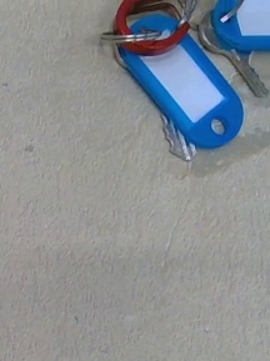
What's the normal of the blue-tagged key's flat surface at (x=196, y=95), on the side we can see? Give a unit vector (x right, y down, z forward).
x=0.47, y=-0.27, z=-0.84

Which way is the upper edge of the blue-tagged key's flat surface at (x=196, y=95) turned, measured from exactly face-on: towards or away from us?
away

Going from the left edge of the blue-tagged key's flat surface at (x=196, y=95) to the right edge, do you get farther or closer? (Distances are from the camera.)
farther

